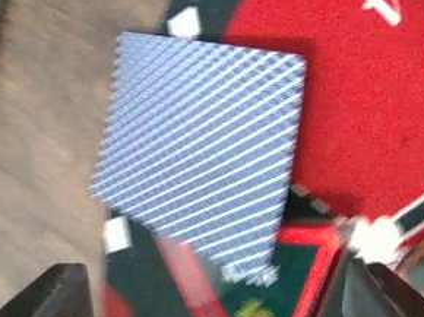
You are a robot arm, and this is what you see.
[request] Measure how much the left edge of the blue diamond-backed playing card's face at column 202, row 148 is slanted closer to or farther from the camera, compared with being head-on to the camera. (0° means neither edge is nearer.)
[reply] 45 degrees farther from the camera.
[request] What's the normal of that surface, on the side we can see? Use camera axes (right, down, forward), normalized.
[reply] [-0.69, -0.04, -0.72]
